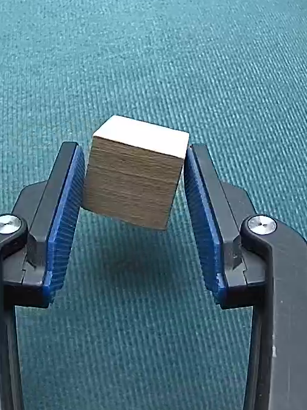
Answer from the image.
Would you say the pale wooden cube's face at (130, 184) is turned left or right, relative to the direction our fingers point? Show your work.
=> Normal (right, down, forward): [-0.15, 0.47, -0.87]
Fingers: [-0.06, -0.62, 0.78]
Result: Left.
